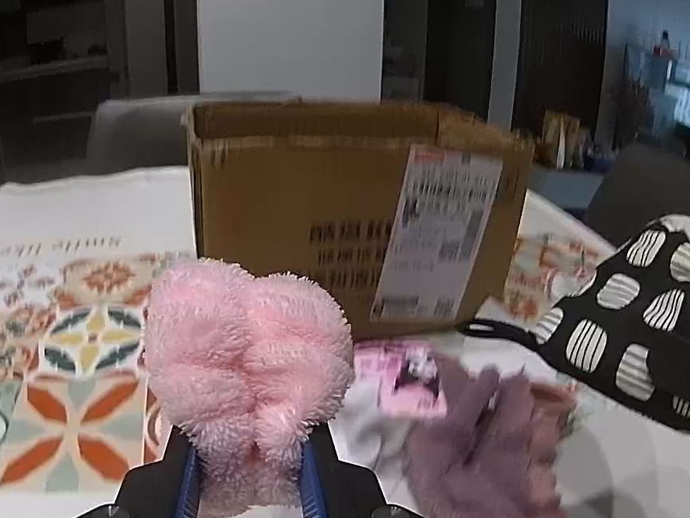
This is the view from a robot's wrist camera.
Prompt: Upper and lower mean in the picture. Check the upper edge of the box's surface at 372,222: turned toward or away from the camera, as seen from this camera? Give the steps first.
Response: Normal (right, down, forward): [0.29, 0.47, -0.84]
Result: Toward

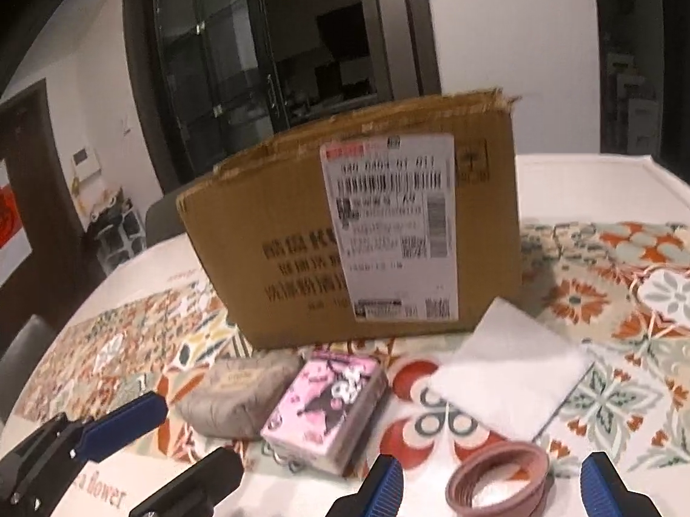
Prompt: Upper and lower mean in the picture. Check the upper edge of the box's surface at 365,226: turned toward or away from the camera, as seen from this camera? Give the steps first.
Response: Normal (right, down, forward): [-0.29, 0.52, -0.80]
Result: Toward

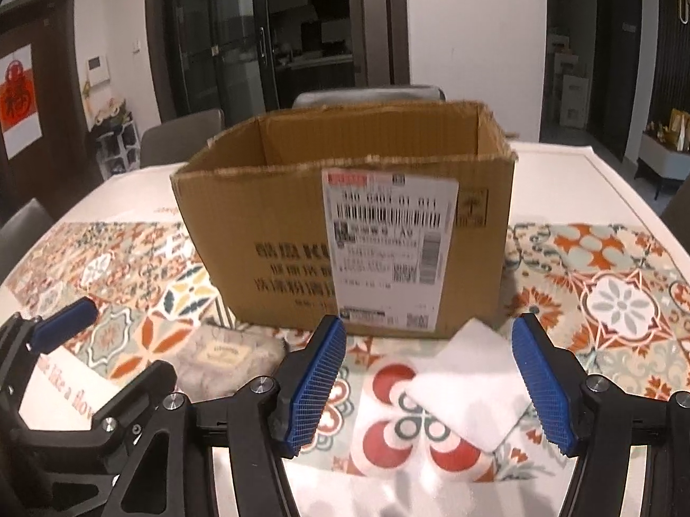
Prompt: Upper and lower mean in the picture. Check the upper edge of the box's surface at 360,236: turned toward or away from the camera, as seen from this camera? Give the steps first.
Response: Normal (right, down, forward): [-0.24, 0.65, -0.72]
Result: Toward

